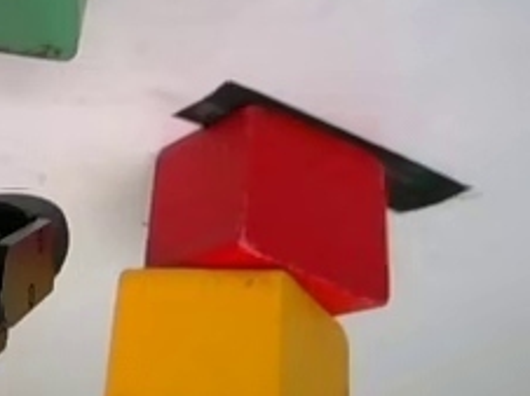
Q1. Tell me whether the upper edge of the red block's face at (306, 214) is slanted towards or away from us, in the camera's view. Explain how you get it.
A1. Normal (right, down, forward): (0.63, -0.31, -0.71)
Result: away from us

